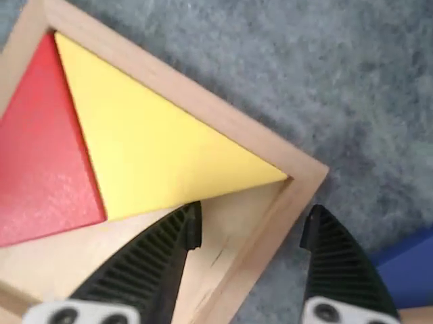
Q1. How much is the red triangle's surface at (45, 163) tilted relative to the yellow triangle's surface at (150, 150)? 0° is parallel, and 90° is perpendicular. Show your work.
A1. Normal (right, down, forward): [-0.01, 0.16, -0.99]
Other normal: [0.01, 0.19, -0.98]
Result: 2°.

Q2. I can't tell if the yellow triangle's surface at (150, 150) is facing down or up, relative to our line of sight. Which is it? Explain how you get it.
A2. Normal (right, down, forward): [0.01, 0.19, -0.98]
Result: Down.

